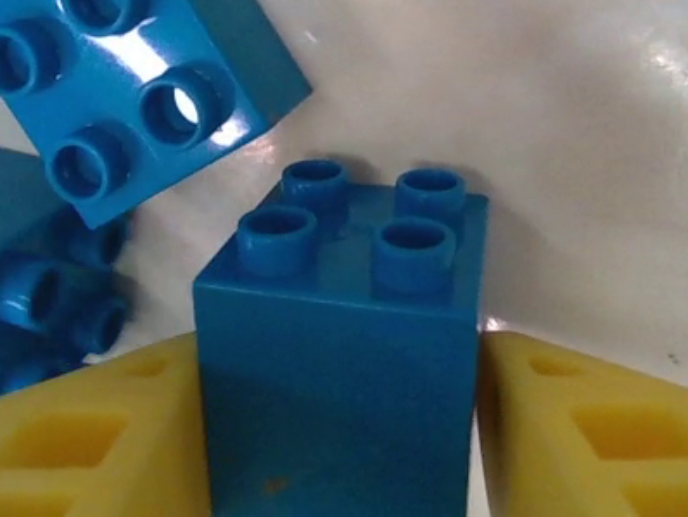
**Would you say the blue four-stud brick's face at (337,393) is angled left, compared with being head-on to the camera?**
yes

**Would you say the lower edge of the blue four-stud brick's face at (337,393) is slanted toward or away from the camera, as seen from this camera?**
away

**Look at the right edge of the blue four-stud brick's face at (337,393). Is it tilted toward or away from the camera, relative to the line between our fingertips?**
toward

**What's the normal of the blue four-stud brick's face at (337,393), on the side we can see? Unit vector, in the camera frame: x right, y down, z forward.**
(-0.19, 0.48, -0.86)

